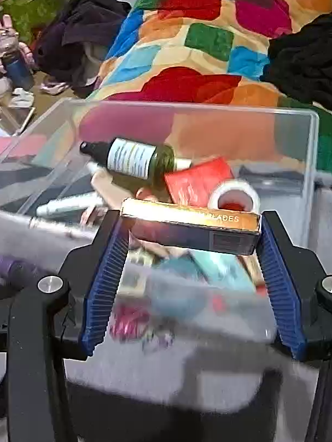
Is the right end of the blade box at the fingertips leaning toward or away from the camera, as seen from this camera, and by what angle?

7 degrees toward the camera

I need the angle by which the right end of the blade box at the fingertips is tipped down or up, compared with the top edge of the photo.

7 degrees down

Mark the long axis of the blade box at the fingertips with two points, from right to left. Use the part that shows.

(259, 236) and (118, 219)

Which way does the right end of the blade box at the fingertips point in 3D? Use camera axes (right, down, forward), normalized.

x=0.97, y=0.13, z=-0.19

